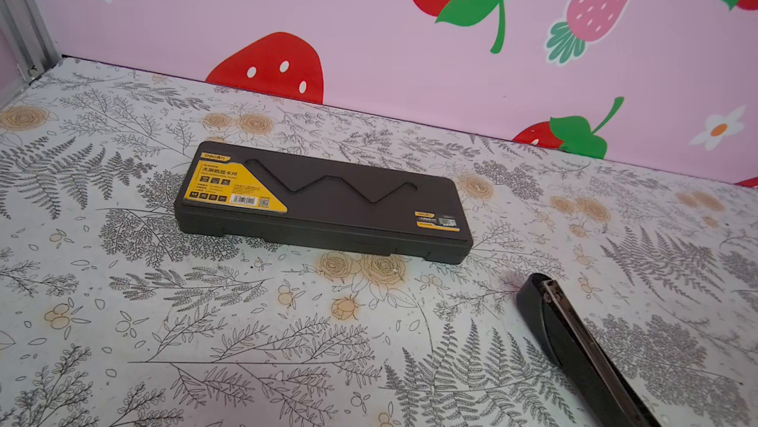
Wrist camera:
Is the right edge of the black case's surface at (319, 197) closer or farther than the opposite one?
Farther.
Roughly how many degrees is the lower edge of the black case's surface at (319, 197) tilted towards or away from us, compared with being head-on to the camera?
Towards by 48°.
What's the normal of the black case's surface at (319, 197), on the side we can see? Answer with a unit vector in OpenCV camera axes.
x=0.24, y=-0.71, z=-0.66
